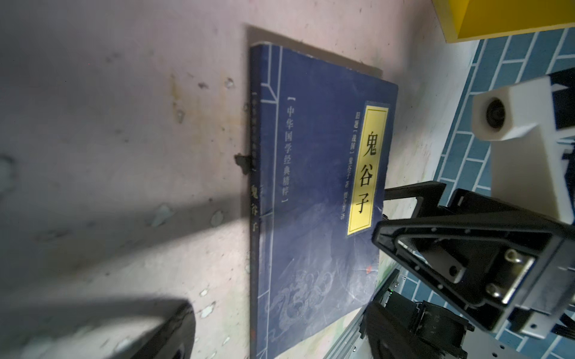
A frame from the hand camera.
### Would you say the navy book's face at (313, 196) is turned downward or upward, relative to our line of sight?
down

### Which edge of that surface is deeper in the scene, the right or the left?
right

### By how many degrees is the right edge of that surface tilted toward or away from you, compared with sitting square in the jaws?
37° away

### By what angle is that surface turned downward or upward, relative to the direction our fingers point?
6° up

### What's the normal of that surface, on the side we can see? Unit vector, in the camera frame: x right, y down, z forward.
[0.63, 0.24, -0.74]

